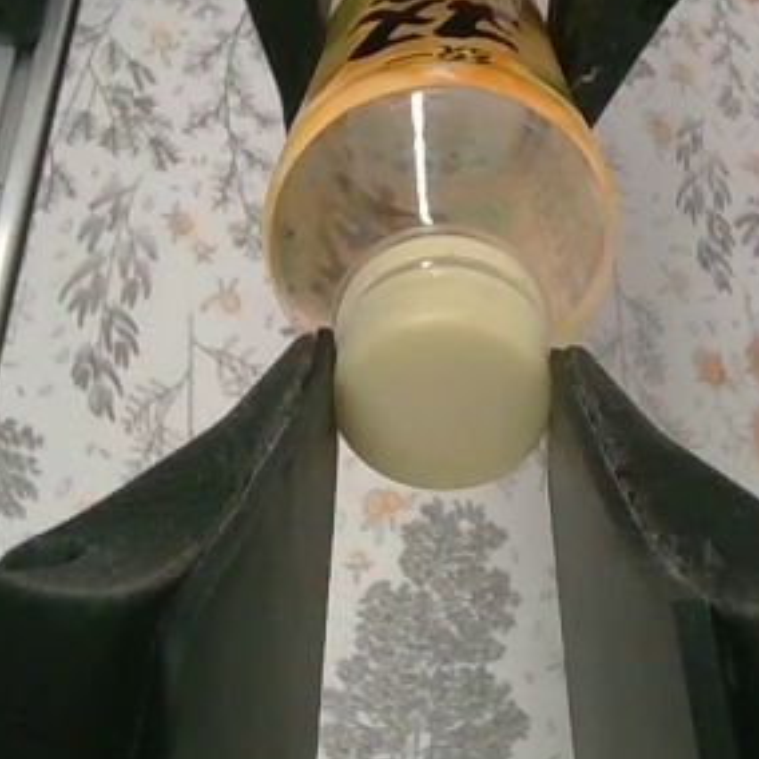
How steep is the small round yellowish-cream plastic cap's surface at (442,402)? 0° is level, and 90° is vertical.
52 degrees
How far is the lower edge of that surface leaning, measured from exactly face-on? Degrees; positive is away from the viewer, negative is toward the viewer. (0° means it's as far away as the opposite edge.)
34
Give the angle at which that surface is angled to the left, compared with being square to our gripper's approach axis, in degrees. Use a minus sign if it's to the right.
-2
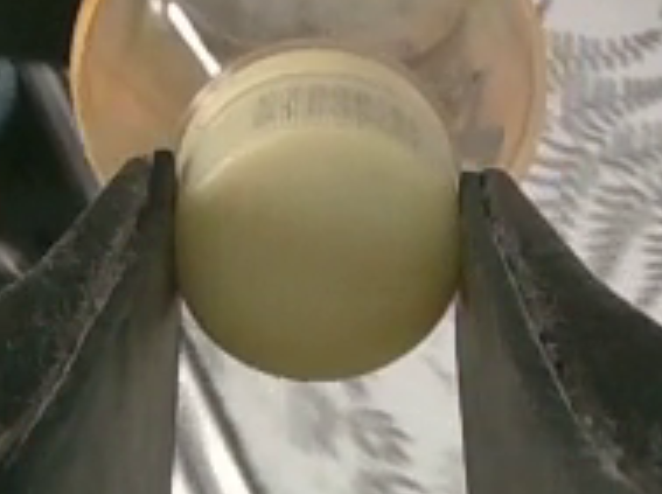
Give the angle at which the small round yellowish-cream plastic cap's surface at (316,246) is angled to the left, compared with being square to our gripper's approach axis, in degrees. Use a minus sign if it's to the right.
-5
